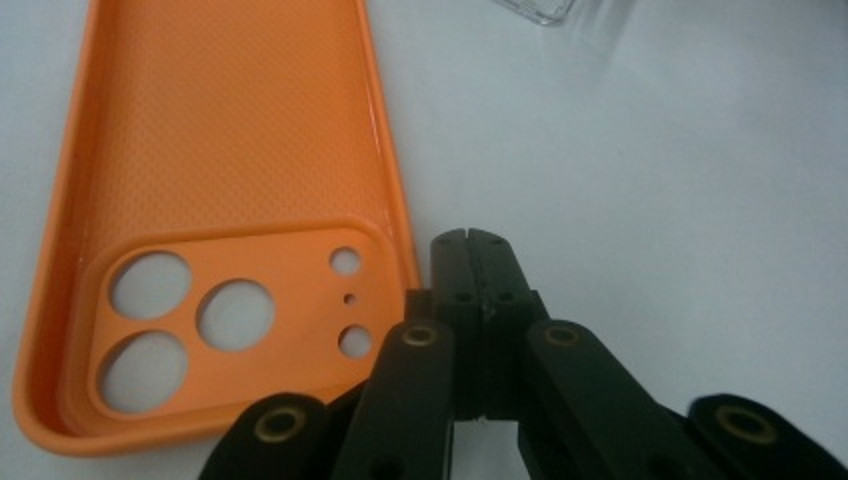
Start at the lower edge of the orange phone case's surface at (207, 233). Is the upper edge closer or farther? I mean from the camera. farther
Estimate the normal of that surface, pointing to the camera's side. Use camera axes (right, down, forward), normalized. x=0.18, y=-0.41, z=-0.90
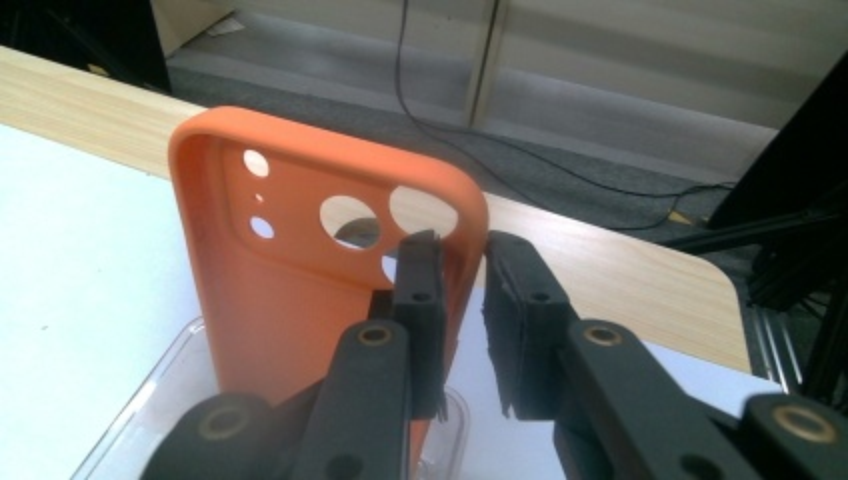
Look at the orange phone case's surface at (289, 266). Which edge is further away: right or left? the left edge
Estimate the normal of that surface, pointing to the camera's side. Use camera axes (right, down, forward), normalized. x=-0.17, y=0.54, z=-0.83
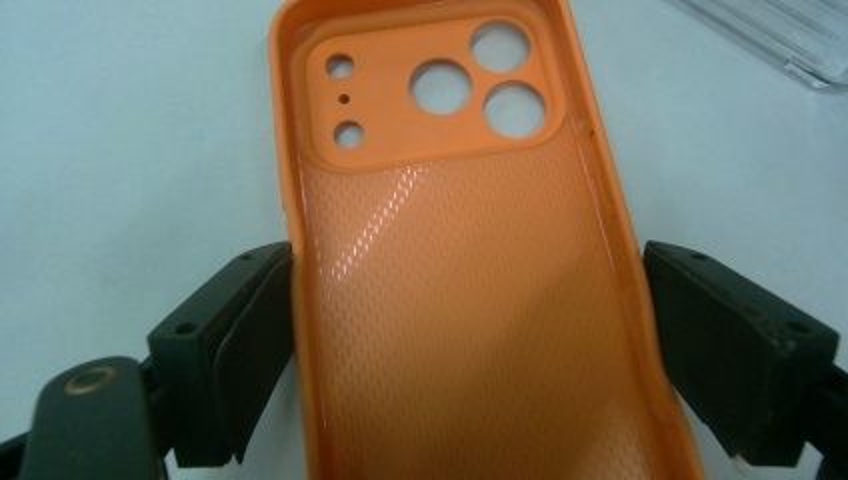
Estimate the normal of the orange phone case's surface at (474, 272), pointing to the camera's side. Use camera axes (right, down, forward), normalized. x=-0.02, y=-0.24, z=-0.97
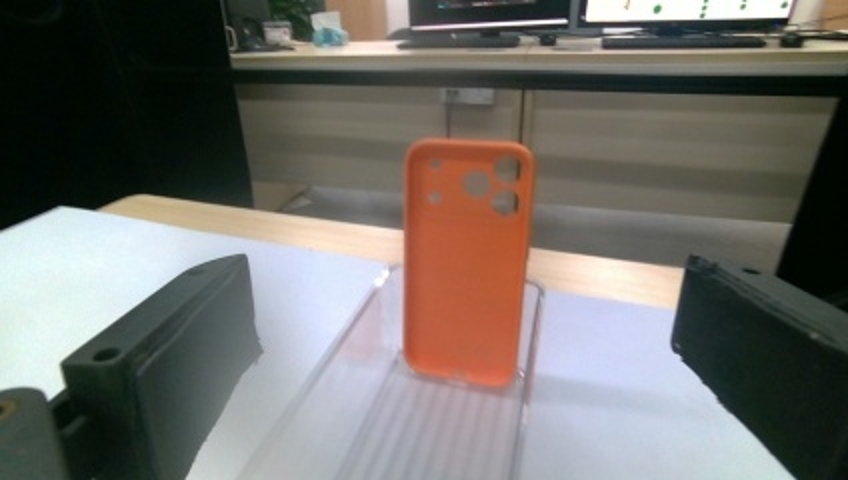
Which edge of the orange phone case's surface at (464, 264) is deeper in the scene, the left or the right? the left edge
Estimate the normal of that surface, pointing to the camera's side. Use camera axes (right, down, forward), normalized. x=-0.26, y=0.25, z=-0.93
